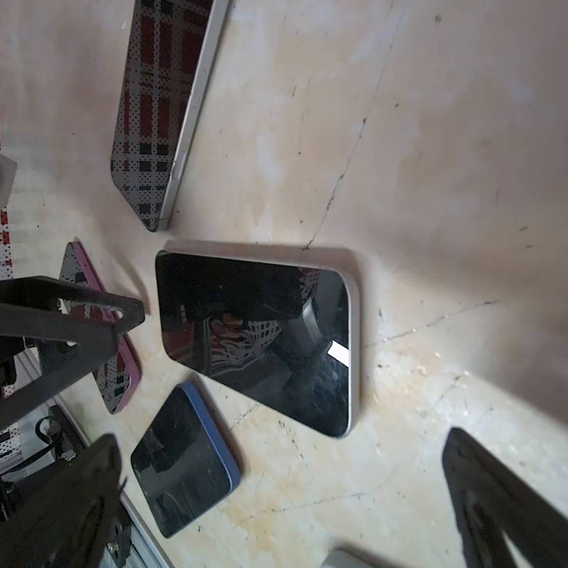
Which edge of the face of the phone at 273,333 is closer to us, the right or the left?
the right edge
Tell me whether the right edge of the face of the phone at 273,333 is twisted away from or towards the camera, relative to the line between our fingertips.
towards the camera
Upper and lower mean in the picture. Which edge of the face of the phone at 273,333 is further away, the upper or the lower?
the lower edge
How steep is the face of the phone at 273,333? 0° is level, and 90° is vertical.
0°
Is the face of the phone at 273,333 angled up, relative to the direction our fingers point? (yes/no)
yes
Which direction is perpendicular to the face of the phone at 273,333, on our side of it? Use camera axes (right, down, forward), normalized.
[-0.62, 0.20, -0.76]
